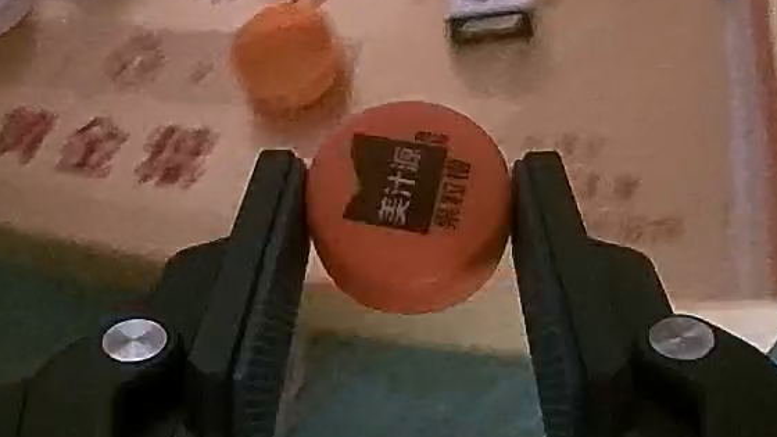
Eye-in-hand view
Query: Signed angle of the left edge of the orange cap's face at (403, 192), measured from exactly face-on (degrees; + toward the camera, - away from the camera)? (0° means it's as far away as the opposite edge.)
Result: -3
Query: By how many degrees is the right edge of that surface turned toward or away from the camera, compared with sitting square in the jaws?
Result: 2 degrees toward
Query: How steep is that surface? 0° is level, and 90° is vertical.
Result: 8 degrees
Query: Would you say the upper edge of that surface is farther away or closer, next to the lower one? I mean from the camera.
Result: Farther away
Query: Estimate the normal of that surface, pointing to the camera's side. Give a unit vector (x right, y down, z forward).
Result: (-0.06, -0.41, -0.91)
